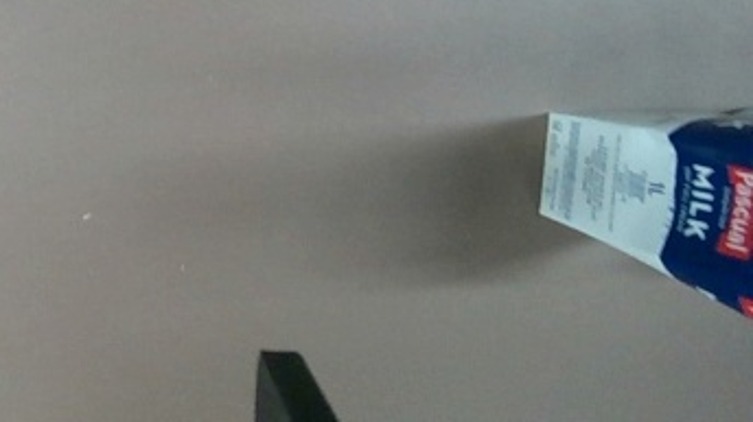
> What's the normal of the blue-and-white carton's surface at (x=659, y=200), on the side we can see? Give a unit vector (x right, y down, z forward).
x=-0.90, y=0.01, z=-0.44
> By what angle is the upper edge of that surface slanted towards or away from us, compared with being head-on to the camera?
1 degree towards us
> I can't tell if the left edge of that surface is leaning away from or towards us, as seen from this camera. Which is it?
away from us
